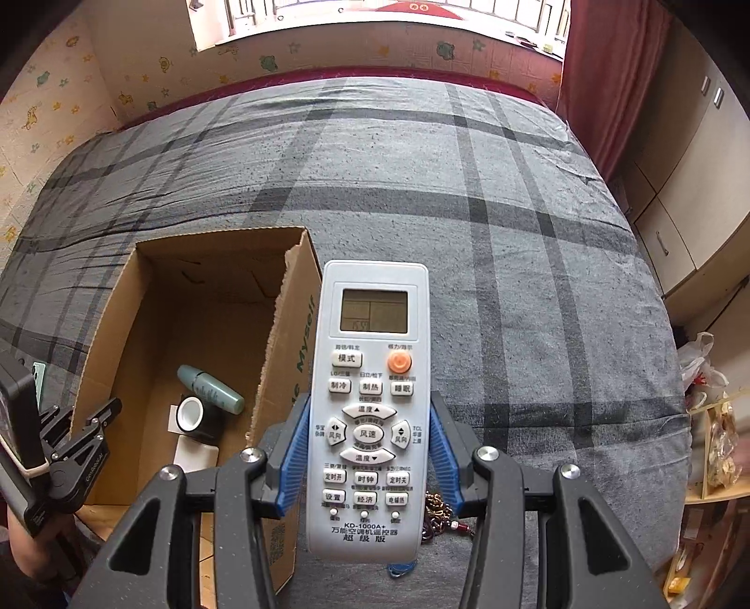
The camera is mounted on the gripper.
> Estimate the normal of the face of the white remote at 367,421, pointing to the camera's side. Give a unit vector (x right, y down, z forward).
x=0.00, y=-0.36, z=-0.93
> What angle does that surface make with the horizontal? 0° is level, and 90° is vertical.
8 deg
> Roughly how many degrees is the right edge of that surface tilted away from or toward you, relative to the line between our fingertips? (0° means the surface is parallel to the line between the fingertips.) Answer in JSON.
{"direction": "toward", "degrees": 1}
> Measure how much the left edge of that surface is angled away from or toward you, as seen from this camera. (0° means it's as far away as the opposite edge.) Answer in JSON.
{"direction": "away", "degrees": 1}
